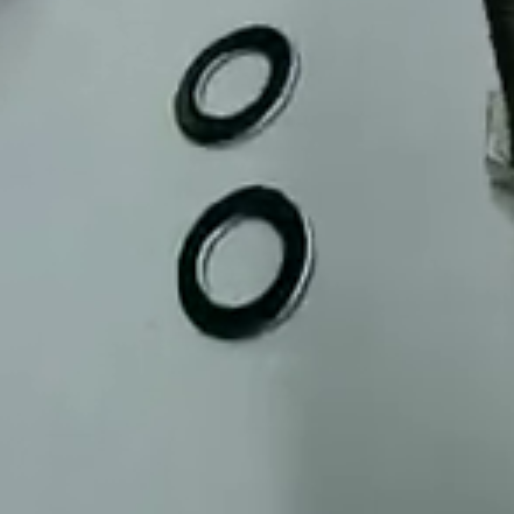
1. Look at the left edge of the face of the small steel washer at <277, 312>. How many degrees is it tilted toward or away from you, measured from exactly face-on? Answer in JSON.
{"direction": "away", "degrees": 28}
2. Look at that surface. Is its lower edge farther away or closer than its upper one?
Closer
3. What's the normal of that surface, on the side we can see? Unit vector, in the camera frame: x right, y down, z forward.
x=-0.47, y=-0.37, z=-0.80
